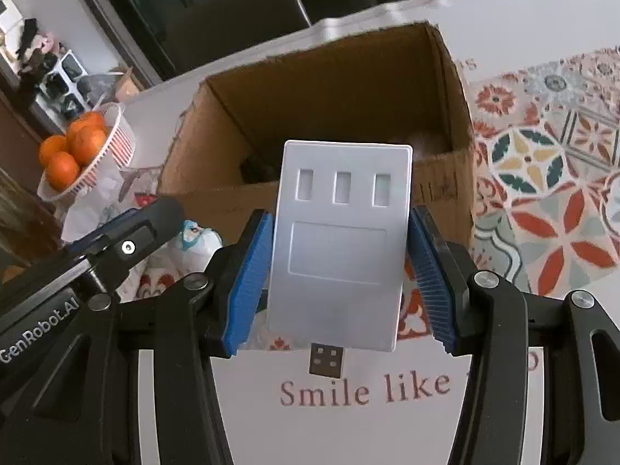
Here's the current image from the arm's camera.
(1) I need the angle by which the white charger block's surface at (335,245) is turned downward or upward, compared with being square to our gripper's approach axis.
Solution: Up by 32°.
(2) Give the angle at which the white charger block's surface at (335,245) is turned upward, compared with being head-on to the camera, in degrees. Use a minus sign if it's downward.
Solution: -3
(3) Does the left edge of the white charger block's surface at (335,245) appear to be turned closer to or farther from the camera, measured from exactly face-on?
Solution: Farther.
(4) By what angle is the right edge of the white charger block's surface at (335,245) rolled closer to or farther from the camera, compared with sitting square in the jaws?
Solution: Closer by 8°.
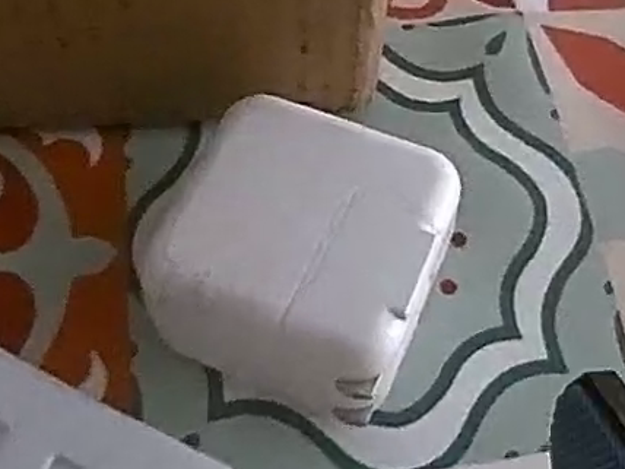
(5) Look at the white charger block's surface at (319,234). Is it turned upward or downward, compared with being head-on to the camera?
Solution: Up.
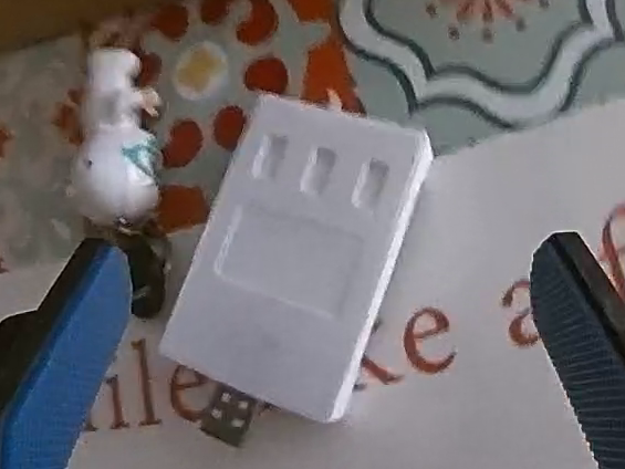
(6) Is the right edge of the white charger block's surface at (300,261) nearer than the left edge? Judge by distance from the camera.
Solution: Yes.
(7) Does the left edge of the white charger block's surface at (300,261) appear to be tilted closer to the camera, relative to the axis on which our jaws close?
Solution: No.
